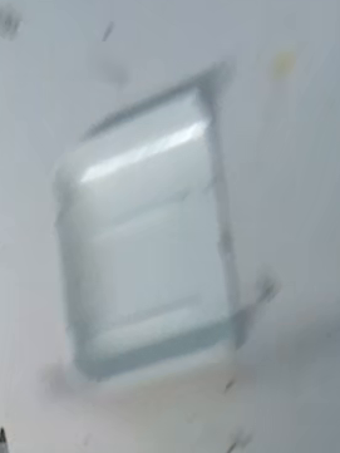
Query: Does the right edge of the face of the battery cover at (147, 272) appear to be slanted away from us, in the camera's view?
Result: no
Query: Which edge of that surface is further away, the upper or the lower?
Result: upper
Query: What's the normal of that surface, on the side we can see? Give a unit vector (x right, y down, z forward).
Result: (-0.30, -0.38, -0.87)
